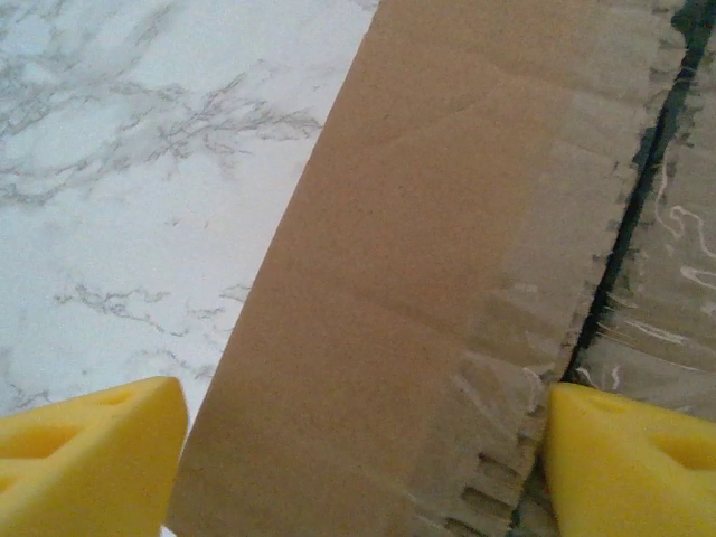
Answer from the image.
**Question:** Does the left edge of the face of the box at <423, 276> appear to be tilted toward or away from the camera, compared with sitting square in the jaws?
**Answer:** away

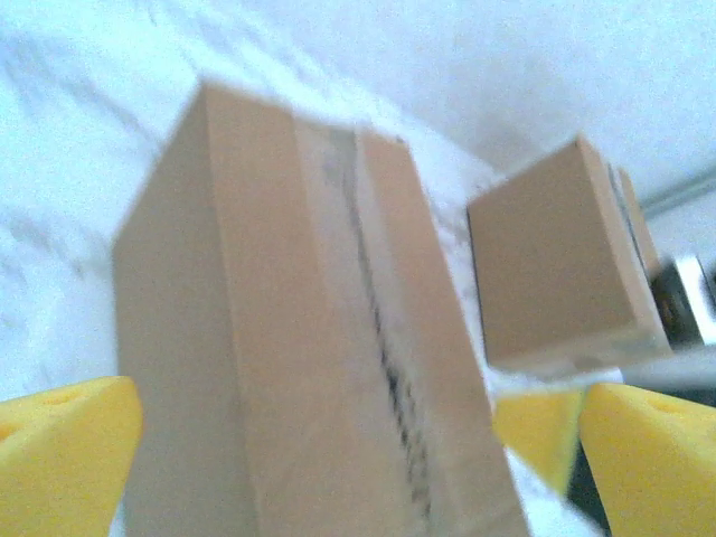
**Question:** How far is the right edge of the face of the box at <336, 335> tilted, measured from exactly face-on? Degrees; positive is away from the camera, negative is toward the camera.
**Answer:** 36

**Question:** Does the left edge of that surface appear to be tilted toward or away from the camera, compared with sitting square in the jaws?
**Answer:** toward

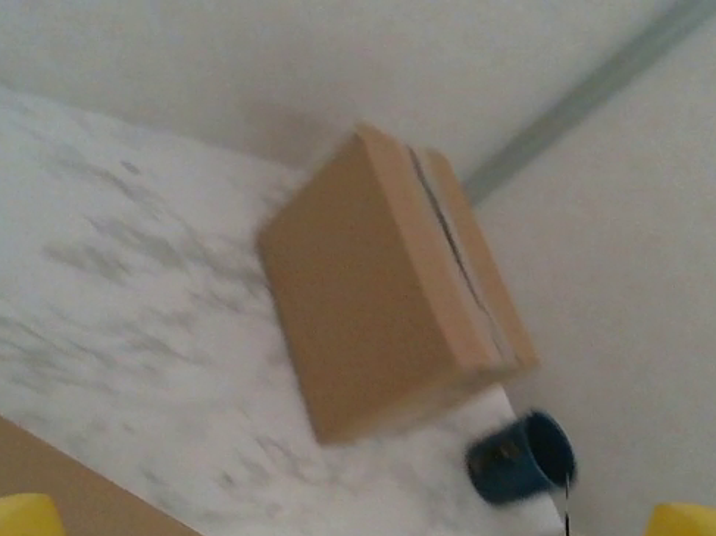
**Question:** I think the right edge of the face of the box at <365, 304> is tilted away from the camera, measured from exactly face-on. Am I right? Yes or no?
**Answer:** no

